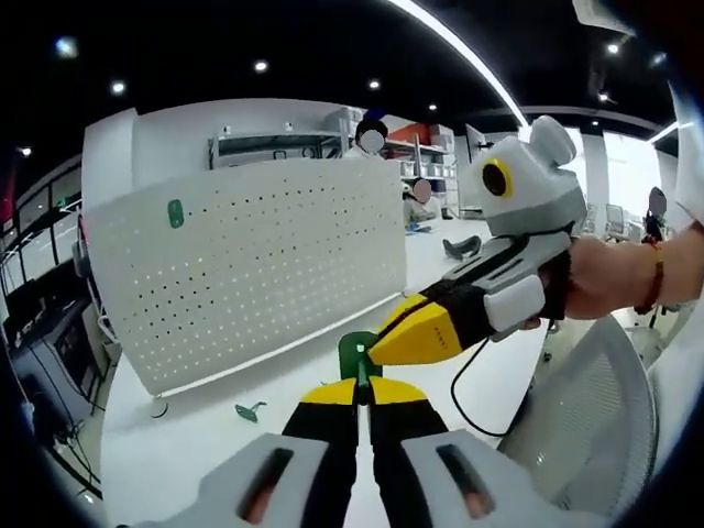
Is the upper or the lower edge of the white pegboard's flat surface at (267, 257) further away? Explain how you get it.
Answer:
Normal (right, down, forward): (0.61, 0.17, -0.77)
Result: The lower edge.
